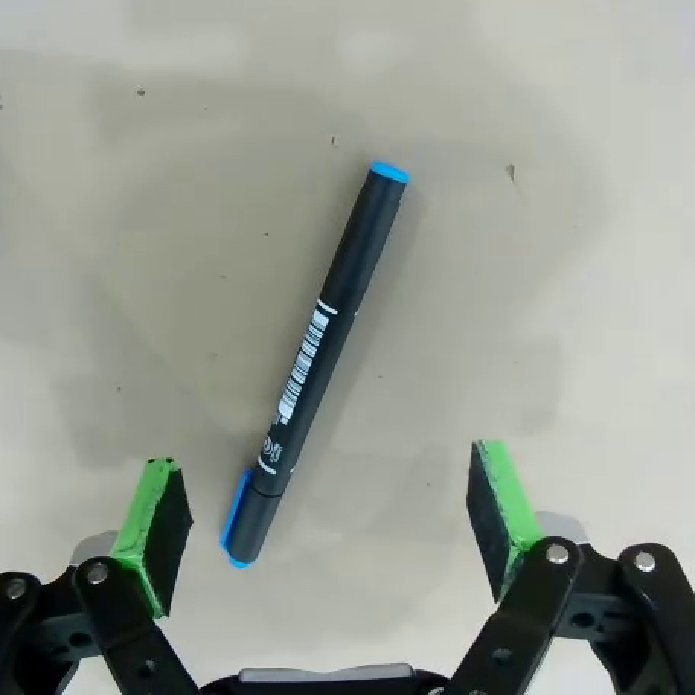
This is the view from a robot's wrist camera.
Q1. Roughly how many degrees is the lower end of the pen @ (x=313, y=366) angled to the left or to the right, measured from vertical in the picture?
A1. left by 22 deg

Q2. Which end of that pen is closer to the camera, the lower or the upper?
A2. upper

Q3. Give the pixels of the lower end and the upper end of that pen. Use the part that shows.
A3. (x=233, y=565) and (x=394, y=166)

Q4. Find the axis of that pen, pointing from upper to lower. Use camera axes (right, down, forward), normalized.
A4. x=-0.36, y=0.84, z=0.41

